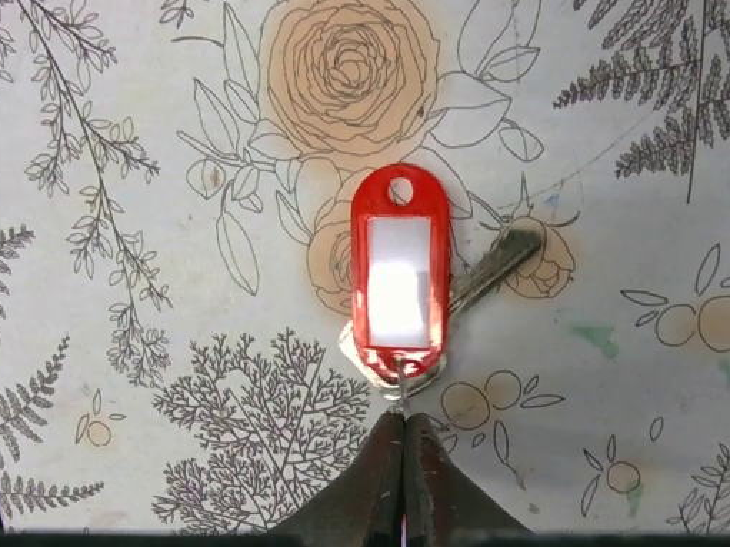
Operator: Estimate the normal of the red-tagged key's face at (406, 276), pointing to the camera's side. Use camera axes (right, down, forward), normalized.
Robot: x=-0.20, y=0.10, z=-0.97
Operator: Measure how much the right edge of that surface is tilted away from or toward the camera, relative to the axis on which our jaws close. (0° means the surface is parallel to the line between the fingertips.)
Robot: 7° toward
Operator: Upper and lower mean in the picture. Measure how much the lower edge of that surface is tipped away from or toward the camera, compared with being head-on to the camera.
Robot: 6° away
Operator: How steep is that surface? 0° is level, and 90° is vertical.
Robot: 4°
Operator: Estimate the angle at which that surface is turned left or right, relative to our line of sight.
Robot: 8° left
